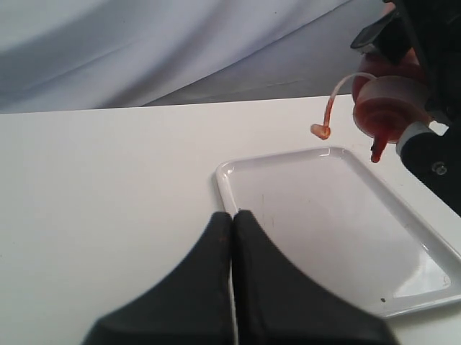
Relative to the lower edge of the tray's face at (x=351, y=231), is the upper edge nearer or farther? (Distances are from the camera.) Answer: farther
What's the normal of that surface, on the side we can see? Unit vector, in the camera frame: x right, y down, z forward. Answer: x=-0.04, y=-0.82, z=-0.57
